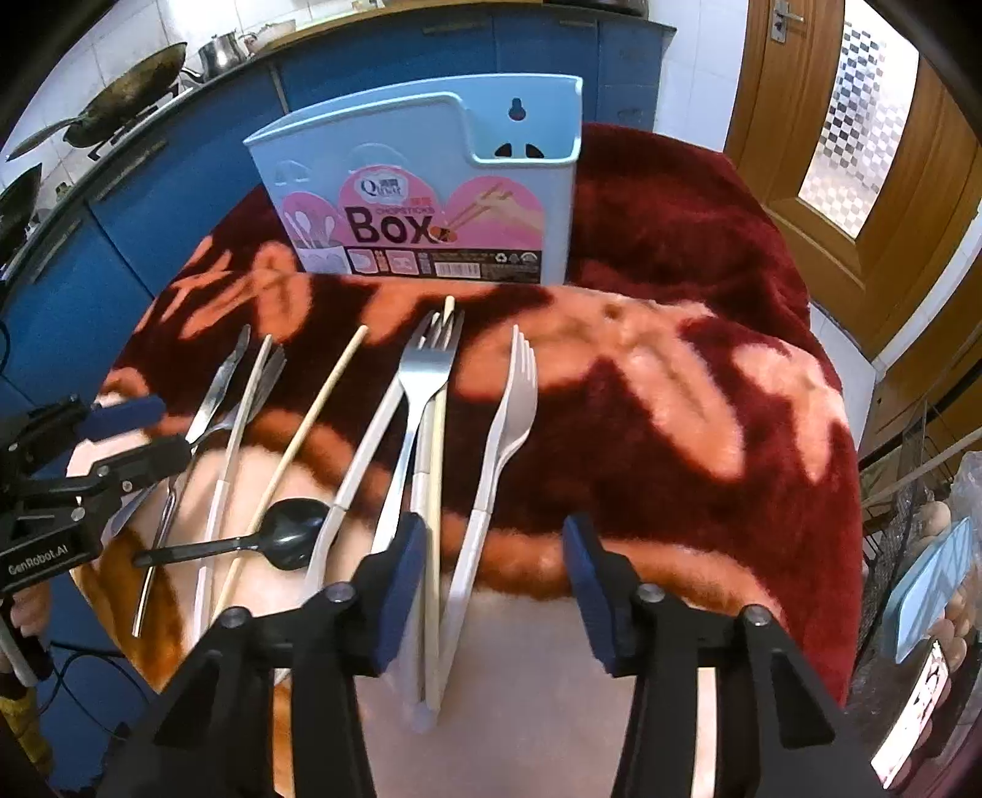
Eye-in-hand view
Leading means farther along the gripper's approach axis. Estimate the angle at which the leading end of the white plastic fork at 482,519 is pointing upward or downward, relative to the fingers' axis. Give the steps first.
Ends: upper 535,330; lower 427,705
Axis, lower to upper (right, down, forward): x=0.27, y=-0.86, z=0.44
Fingers: x=0.00, y=-0.19, z=0.98
Result: 52° up

